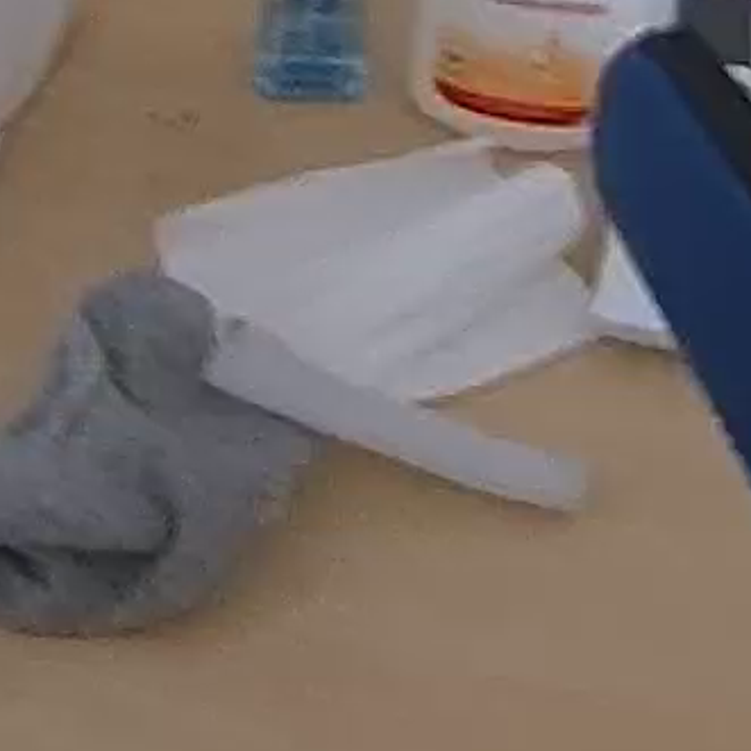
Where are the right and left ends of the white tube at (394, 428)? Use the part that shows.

(586, 497) and (204, 349)

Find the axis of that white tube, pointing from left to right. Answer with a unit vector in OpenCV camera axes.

[0.91, 0.40, 0.05]

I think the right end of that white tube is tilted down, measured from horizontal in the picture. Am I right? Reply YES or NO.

YES

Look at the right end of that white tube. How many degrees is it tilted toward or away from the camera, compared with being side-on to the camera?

Away from the camera by 5°

